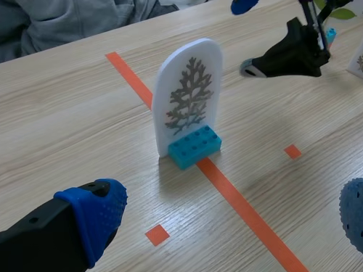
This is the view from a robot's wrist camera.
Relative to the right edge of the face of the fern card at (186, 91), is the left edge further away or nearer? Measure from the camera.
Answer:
nearer
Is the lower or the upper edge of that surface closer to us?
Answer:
upper
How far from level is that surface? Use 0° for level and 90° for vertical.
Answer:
89 degrees
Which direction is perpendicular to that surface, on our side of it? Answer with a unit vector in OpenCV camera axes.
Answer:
[0.56, 0.63, -0.54]
